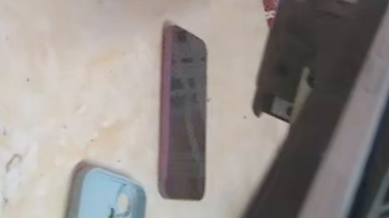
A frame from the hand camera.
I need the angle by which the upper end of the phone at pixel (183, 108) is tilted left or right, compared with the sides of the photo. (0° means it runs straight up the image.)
Right by 2 degrees.
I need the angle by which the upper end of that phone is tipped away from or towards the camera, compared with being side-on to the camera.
Away by 12 degrees.
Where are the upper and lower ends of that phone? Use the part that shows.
(187, 23) and (180, 199)
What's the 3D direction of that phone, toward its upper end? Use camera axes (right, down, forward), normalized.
[0.03, -0.98, 0.21]
